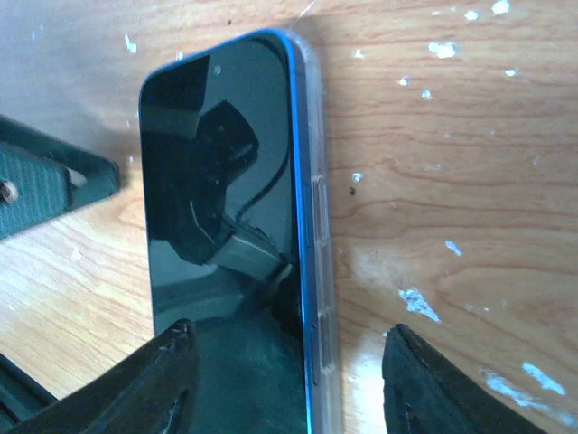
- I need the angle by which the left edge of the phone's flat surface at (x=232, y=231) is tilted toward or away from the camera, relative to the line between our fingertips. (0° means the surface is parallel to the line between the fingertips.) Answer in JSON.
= {"direction": "away", "degrees": 31}
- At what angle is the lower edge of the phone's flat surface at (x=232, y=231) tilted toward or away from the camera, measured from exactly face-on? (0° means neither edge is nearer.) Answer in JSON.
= {"direction": "away", "degrees": 8}
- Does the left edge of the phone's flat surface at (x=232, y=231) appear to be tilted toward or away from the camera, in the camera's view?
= away
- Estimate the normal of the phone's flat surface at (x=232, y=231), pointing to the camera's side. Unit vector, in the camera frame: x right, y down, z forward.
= x=-0.53, y=0.07, z=-0.85
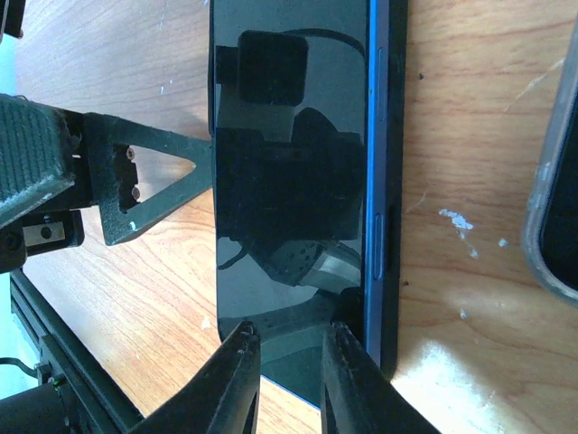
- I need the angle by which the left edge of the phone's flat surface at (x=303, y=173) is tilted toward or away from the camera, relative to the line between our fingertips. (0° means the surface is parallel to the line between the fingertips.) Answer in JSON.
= {"direction": "away", "degrees": 40}
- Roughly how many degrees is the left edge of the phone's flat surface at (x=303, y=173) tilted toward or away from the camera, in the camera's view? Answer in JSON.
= {"direction": "away", "degrees": 39}
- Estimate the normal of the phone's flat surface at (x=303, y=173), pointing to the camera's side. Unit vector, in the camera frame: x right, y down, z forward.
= x=-0.66, y=0.08, z=-0.75
